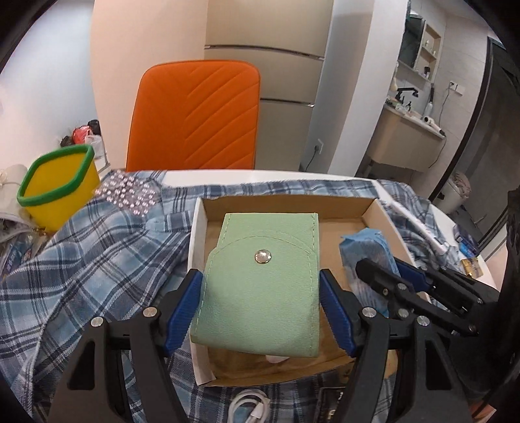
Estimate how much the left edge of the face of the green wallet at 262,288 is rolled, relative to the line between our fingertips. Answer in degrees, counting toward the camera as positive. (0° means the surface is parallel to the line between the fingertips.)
-6

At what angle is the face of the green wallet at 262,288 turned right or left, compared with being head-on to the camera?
Left by 5 deg.

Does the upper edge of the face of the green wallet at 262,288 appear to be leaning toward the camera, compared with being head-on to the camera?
No.

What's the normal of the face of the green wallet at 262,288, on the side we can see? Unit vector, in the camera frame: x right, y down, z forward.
(-0.09, -0.64, -0.76)

